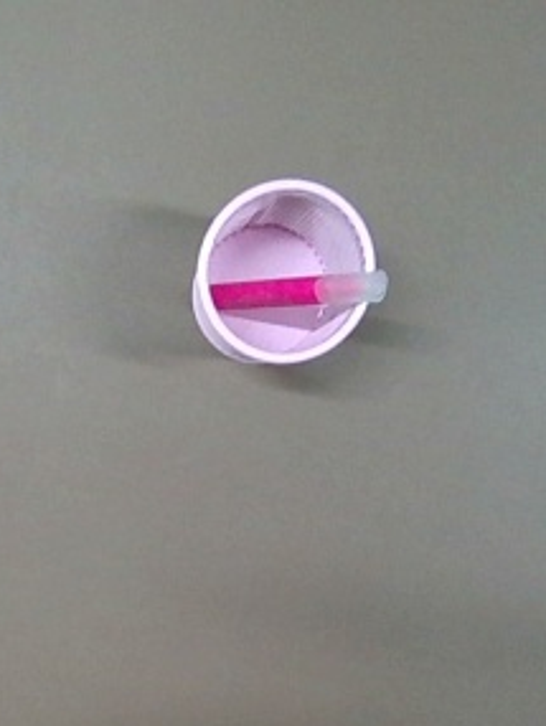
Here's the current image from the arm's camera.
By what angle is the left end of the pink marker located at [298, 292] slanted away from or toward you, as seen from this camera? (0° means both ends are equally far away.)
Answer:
43° away
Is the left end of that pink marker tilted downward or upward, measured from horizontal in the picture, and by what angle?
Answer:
3° down
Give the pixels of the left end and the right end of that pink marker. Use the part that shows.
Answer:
[212, 296] and [387, 288]
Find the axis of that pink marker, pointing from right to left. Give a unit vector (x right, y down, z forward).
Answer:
(-0.73, -0.03, 0.69)
